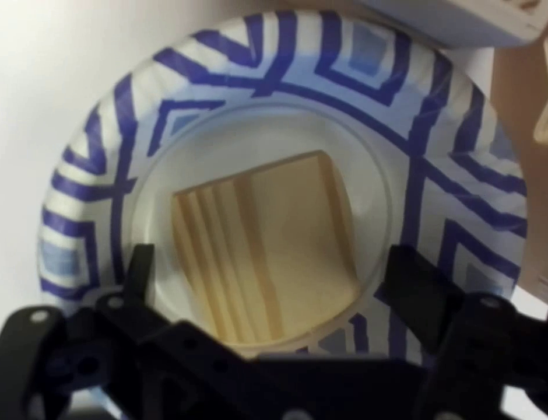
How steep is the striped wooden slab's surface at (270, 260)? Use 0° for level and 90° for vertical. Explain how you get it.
Normal (right, down, forward): (0.22, 0.20, -0.96)
Up: (0.25, 0.32, -0.91)
Result: 7°
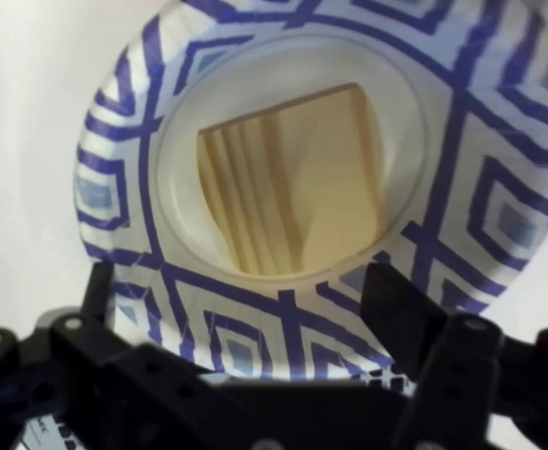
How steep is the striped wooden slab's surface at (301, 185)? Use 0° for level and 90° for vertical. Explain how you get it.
Normal (right, down, forward): (0.17, 0.43, -0.89)
Up: (0.16, 0.47, -0.87)
Result: 2°
